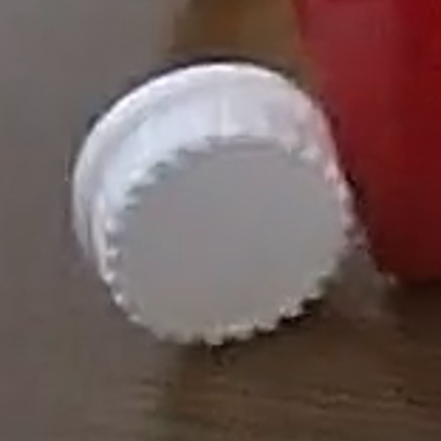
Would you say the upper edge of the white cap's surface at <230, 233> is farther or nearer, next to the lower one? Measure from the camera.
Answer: nearer
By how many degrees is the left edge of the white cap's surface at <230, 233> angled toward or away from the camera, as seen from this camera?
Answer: toward by 14°
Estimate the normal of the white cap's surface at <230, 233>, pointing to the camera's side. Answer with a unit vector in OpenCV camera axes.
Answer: x=0.20, y=0.49, z=-0.85
